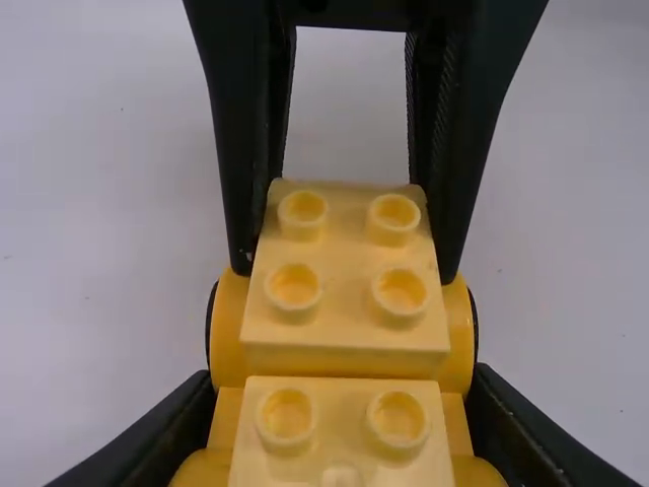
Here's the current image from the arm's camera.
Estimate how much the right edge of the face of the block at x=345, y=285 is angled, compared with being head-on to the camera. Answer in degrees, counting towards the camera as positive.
-4

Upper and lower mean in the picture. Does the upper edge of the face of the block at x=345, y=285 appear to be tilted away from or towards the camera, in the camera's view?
Away.

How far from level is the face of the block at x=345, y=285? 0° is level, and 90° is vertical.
4°.

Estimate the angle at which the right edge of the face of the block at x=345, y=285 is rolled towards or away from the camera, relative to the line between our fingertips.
Away by 3°.

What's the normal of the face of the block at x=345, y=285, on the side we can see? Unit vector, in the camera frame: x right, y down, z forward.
(0.02, -0.60, -0.80)

